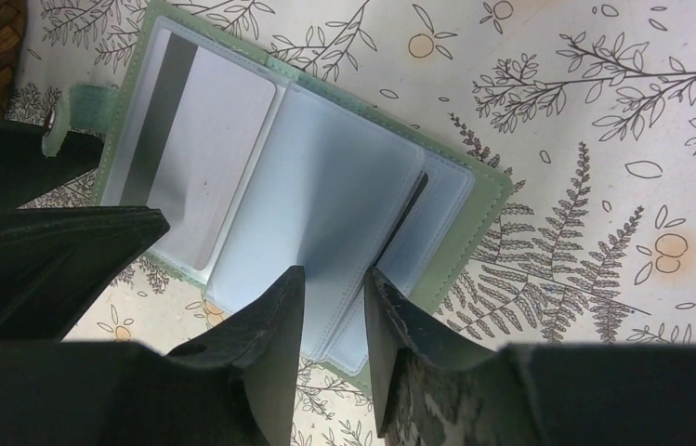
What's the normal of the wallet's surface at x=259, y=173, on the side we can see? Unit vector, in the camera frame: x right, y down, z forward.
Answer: (-0.28, 0.15, -0.95)
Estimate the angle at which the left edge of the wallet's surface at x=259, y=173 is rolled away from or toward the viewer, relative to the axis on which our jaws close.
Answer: 17° away.
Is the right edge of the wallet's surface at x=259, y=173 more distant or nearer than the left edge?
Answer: Nearer.
